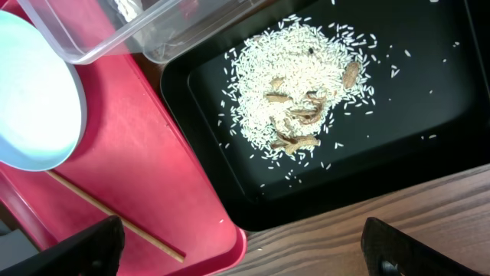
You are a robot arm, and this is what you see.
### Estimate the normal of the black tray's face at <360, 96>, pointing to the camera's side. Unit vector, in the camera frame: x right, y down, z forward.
[-0.17, 0.30, -0.94]

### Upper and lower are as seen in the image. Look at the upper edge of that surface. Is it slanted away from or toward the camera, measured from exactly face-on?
Toward the camera

